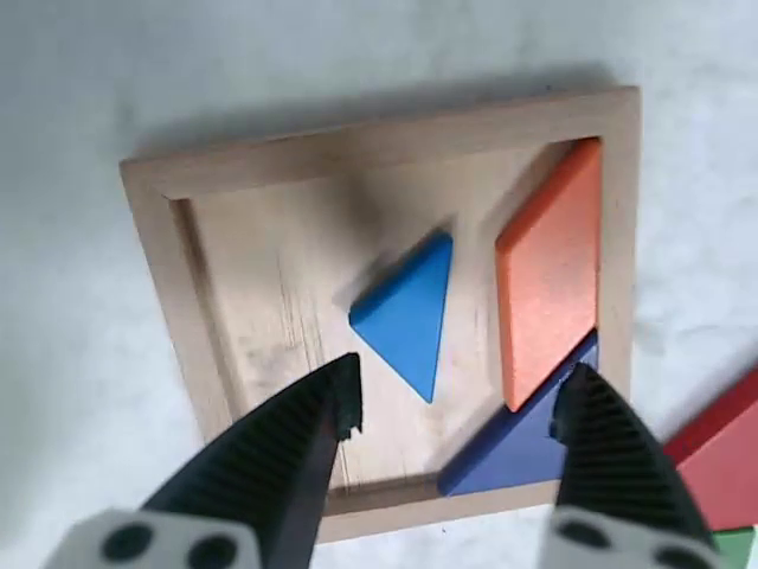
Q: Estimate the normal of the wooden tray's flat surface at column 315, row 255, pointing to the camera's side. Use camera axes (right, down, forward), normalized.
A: (0.08, 0.41, -0.91)
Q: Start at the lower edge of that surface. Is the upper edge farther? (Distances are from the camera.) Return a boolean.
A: False
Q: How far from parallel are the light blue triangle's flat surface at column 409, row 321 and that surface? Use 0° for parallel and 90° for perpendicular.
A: 4°.
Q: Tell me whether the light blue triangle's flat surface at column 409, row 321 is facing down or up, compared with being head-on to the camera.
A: Down.
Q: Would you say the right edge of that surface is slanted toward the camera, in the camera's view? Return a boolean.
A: False
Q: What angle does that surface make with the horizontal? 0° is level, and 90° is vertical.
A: 4°.
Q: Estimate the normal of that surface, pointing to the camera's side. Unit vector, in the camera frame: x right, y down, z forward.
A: (0.15, 0.40, -0.91)
